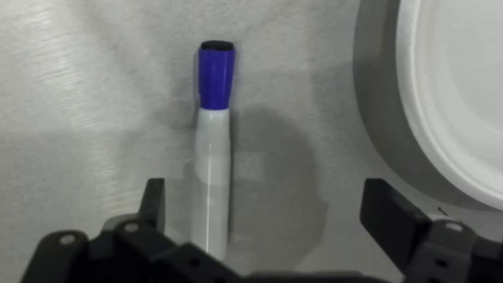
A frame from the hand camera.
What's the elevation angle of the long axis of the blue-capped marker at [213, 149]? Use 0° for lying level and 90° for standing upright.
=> 2°.
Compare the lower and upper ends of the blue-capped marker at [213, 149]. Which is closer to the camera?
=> Upper.
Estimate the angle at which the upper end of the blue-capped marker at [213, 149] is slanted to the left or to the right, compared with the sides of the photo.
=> 2° right.
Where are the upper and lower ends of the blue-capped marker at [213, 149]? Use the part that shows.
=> [216, 40] and [210, 258]
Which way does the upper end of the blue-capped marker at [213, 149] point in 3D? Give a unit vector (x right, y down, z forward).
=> x=0.07, y=-0.91, z=-0.42
